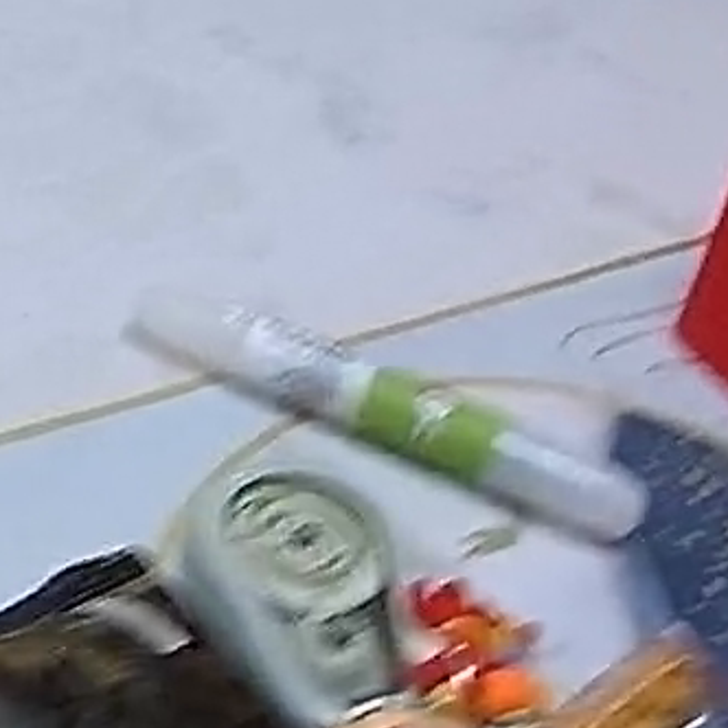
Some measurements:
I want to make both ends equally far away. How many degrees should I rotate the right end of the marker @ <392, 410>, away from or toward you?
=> Turn it away from me by 4 deg.
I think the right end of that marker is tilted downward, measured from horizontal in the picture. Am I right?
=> Yes.
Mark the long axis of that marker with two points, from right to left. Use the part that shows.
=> <640, 522> and <139, 302>
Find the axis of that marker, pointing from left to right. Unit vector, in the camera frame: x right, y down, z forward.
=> x=0.92, y=0.38, z=-0.10
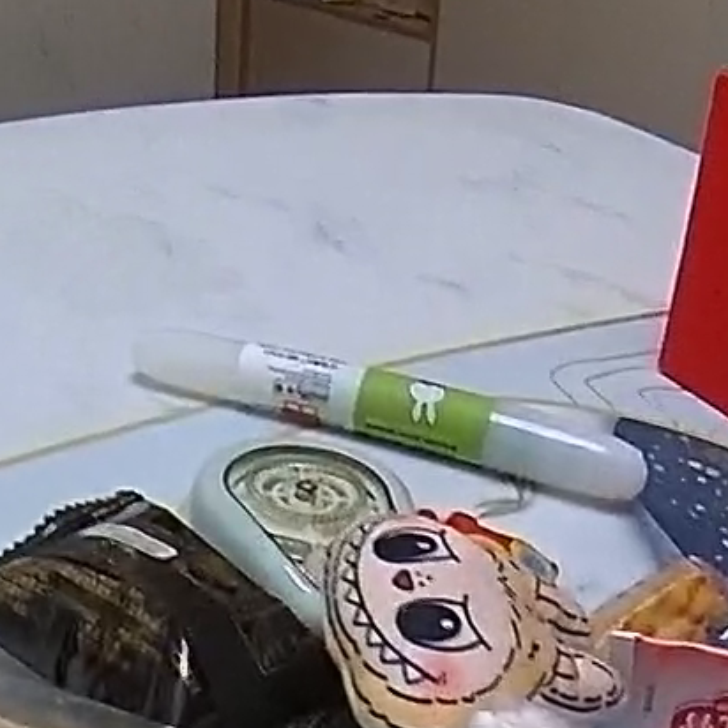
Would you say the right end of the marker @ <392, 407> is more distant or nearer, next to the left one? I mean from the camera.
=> Nearer.
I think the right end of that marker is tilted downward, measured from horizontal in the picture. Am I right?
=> Yes.
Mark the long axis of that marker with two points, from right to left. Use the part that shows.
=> <645, 477> and <133, 353>
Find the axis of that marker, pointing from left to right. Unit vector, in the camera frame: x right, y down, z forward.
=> x=0.96, y=0.20, z=-0.17
